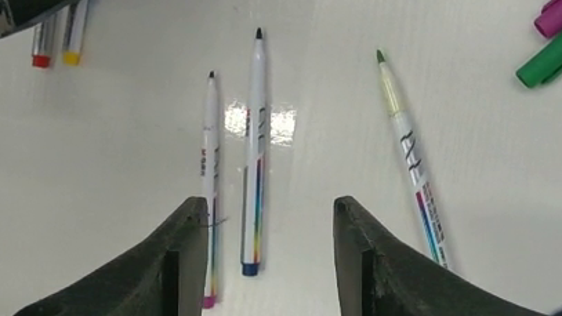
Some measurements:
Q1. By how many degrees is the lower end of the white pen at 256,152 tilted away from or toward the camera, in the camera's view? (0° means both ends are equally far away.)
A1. 1 degree toward

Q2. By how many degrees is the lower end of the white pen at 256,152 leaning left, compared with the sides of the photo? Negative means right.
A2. 3

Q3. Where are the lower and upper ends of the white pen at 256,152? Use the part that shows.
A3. 250,275 and 261,29

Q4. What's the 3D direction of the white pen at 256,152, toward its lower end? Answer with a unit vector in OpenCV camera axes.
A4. x=-0.05, y=1.00, z=-0.01

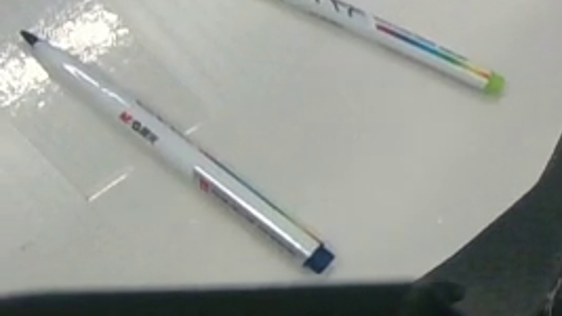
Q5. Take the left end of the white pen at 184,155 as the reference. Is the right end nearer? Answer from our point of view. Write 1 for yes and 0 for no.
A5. 1

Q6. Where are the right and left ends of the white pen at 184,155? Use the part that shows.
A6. 328,264 and 21,33

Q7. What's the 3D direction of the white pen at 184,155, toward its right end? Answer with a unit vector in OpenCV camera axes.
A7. x=0.76, y=0.64, z=-0.09

